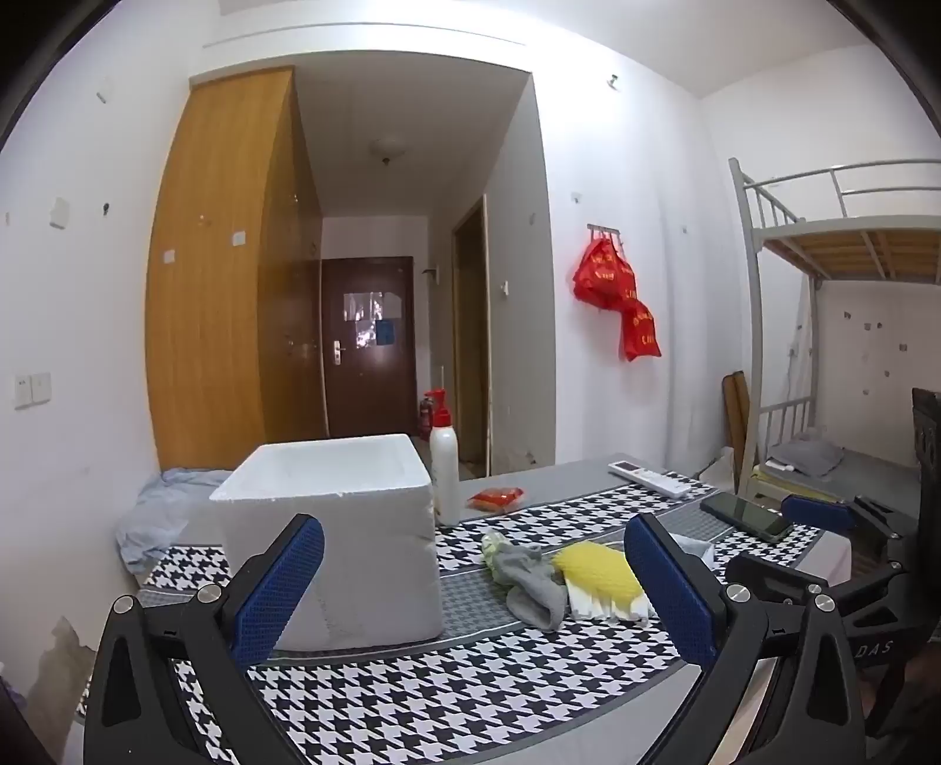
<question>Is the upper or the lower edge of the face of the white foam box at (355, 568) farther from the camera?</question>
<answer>The lower edge.</answer>
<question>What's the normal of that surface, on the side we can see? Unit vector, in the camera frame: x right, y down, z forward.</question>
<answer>x=0.29, y=0.08, z=-0.95</answer>
